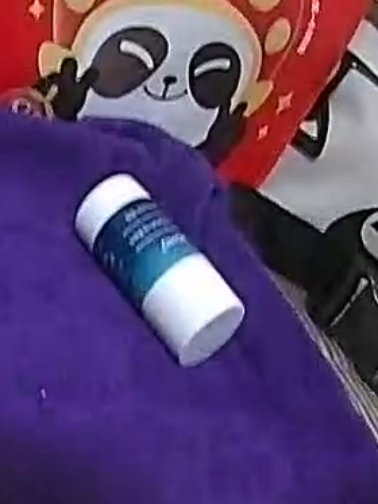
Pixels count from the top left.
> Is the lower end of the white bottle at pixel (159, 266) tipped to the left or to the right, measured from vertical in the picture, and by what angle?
38 degrees right
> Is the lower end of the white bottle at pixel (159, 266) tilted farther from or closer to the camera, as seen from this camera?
Closer
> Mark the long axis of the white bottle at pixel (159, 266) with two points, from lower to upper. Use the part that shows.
(220, 349) and (93, 187)
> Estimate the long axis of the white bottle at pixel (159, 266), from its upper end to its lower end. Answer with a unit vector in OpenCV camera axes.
x=0.61, y=0.71, z=-0.36
